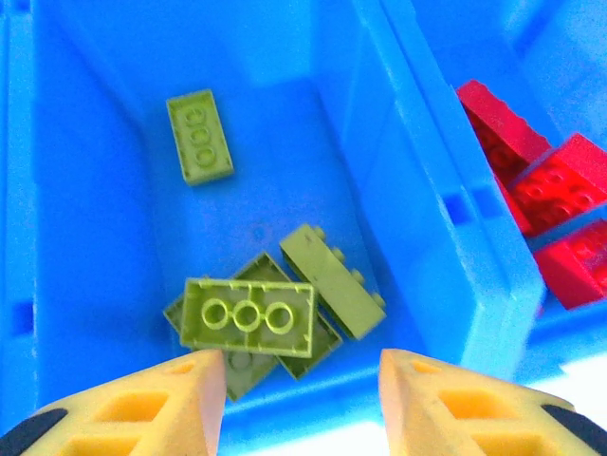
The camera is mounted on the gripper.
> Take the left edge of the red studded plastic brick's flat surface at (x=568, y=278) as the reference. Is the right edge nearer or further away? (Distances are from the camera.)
Nearer.
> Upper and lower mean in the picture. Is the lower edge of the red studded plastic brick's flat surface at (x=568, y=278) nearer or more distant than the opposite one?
More distant.
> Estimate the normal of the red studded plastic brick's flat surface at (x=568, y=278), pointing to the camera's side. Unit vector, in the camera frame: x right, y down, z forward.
(-0.79, 0.26, -0.56)
